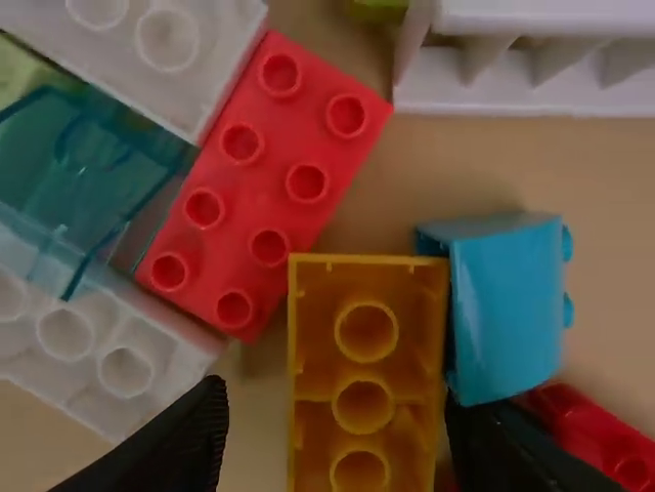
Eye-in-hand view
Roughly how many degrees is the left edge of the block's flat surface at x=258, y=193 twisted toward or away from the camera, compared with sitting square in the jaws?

Toward by 3 degrees

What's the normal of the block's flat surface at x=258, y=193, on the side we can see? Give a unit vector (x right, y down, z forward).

(0.02, 0.12, -0.99)

